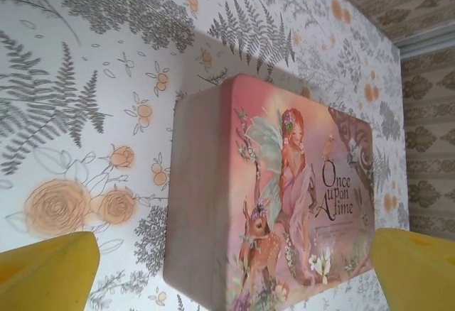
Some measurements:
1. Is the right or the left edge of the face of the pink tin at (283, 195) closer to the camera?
The left edge
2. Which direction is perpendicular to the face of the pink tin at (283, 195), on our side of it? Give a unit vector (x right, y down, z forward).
[0.66, -0.04, -0.75]
